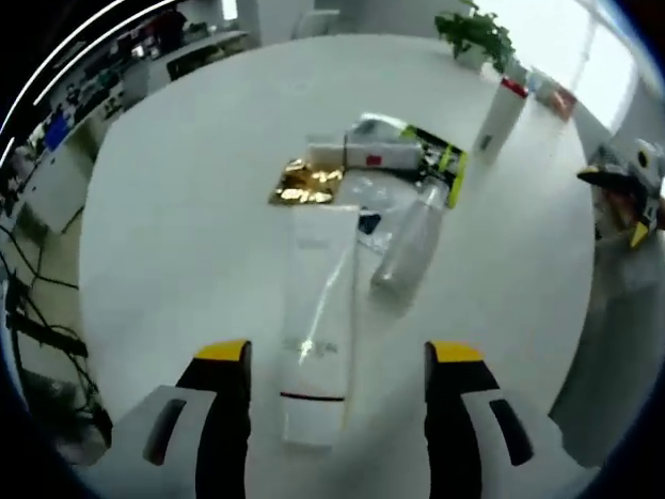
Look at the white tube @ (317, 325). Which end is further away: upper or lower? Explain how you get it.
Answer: Ends: upper (325, 204); lower (312, 445)
Axis, lower to upper (right, down, forward): [0.03, -0.80, 0.60]
Result: Upper
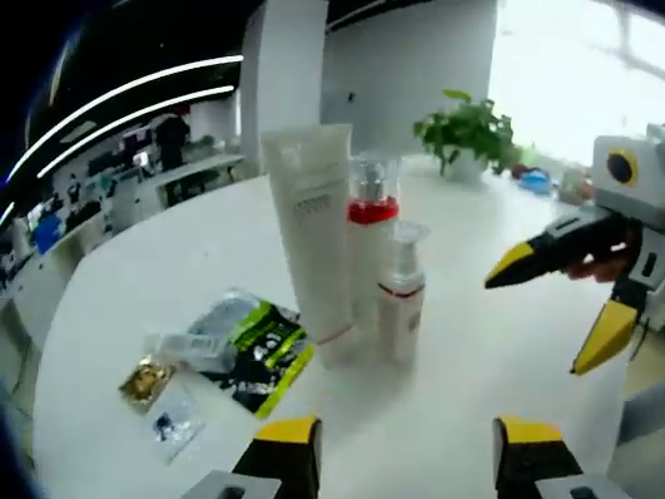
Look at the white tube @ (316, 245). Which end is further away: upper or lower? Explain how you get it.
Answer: Ends: upper (310, 127); lower (335, 363)
Axis, lower to upper (right, down, forward): [-0.08, -0.90, -0.42]
Result: Lower
